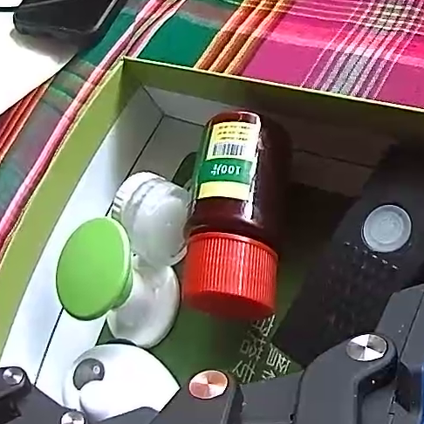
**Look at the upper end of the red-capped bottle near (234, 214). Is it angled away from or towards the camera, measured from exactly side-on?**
away

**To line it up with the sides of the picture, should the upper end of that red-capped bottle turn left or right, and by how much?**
turn it 5° left

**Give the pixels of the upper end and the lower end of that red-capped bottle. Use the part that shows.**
(247, 111) and (228, 317)

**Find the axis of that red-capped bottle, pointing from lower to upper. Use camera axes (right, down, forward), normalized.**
(0.14, -0.92, 0.36)

